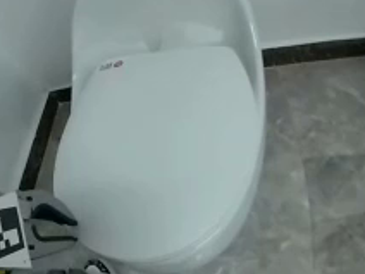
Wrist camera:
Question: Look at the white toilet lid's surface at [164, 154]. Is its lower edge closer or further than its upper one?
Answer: Closer

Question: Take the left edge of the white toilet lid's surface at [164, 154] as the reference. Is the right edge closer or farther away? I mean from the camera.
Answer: Closer

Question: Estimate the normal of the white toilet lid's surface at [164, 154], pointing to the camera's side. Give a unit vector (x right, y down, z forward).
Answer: (-0.13, -0.44, -0.89)

